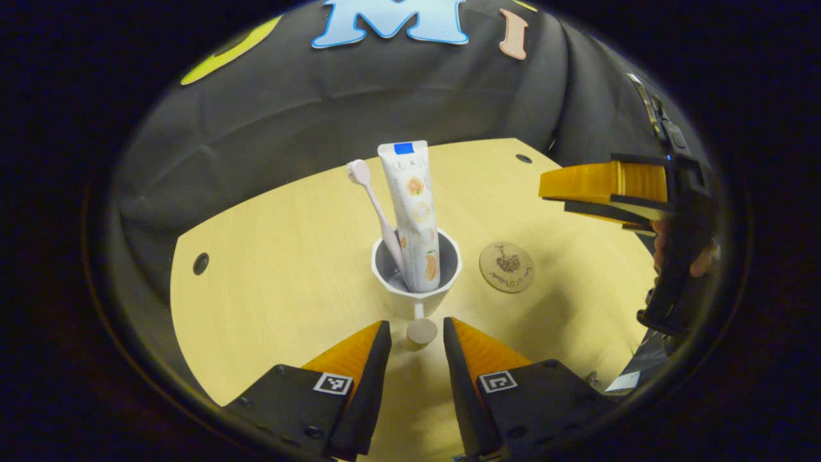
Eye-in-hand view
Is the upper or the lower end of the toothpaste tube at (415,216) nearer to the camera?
the upper end
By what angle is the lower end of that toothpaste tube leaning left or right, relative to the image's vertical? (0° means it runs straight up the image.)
right by 9°
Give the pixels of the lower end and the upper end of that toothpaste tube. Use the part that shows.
(427,292) and (402,141)
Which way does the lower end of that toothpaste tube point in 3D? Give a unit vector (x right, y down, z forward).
x=0.14, y=0.93, z=0.32
